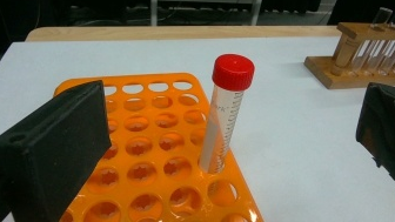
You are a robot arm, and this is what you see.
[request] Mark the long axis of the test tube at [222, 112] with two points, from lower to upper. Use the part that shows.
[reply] [208, 172] and [236, 54]
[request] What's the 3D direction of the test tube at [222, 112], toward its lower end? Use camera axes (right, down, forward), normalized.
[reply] (-0.13, 0.77, 0.62)
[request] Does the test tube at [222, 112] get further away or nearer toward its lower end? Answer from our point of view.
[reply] Further away.
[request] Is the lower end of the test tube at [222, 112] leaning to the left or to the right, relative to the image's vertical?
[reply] Left.
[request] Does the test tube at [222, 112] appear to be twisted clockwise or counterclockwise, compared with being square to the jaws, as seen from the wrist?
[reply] CW.
